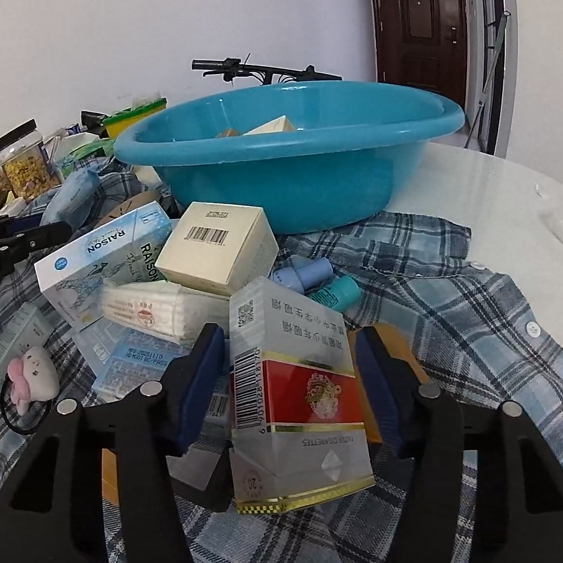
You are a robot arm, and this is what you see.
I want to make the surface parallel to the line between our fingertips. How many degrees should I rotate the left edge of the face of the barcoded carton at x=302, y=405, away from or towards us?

turn it 40° away from us

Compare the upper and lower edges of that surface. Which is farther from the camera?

the upper edge

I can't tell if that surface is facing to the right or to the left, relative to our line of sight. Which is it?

to the right

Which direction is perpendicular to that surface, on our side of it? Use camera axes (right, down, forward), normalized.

x=0.63, y=-0.48, z=-0.61

